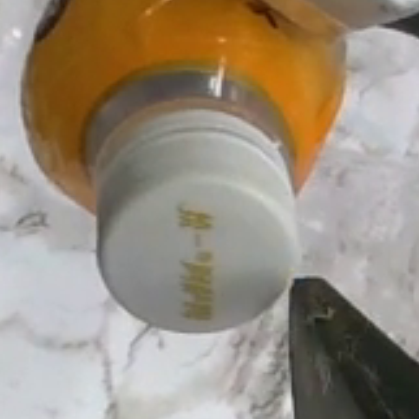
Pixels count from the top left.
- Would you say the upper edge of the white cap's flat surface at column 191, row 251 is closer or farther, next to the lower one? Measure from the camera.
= closer
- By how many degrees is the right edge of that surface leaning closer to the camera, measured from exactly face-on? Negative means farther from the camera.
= -3
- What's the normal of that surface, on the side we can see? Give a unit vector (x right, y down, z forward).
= [0.05, 0.62, -0.79]
